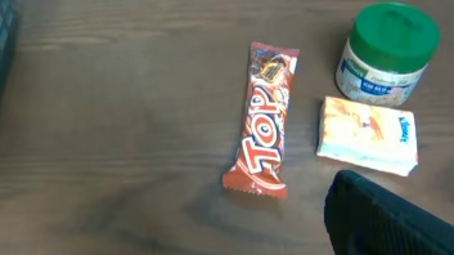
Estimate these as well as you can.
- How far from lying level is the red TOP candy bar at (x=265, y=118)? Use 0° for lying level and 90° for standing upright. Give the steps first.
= Ends: lower (x=256, y=194); upper (x=274, y=45)
Axis, upper to lower (right, down, forward): (-0.17, 0.86, -0.48)
Up: (0.03, -0.51, -0.86)
Result: 2 deg
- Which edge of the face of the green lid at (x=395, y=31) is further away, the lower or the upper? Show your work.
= Normal (right, down, forward): (0.00, -0.47, -0.88)
Result: upper
